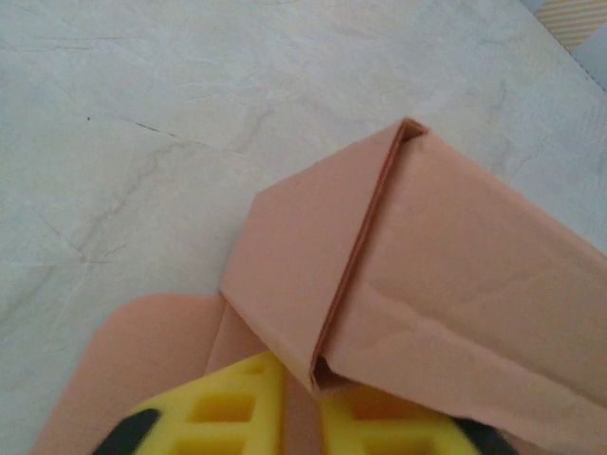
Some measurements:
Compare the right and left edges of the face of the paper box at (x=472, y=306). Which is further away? The right edge
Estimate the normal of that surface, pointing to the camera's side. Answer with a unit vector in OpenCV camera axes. [0.34, 0.02, -0.94]
